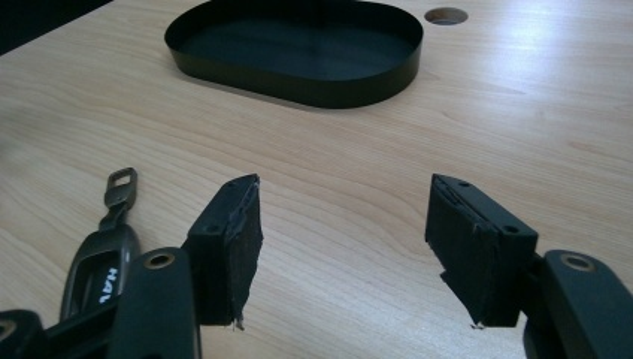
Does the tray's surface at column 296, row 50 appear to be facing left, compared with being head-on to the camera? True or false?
true
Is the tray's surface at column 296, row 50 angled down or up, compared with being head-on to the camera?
up
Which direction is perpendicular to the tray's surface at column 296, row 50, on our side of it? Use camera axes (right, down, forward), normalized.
[-0.12, -0.63, -0.77]
